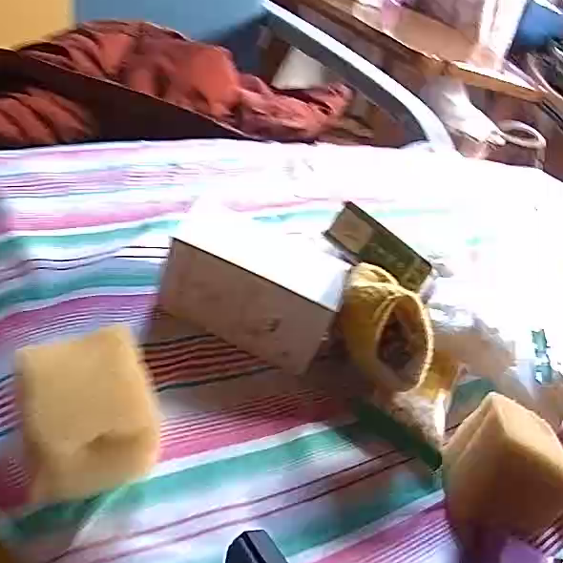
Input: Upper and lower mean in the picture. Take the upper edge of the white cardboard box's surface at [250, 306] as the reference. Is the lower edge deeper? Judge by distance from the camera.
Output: yes
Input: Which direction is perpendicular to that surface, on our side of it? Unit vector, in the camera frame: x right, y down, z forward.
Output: [-0.23, 0.48, -0.85]
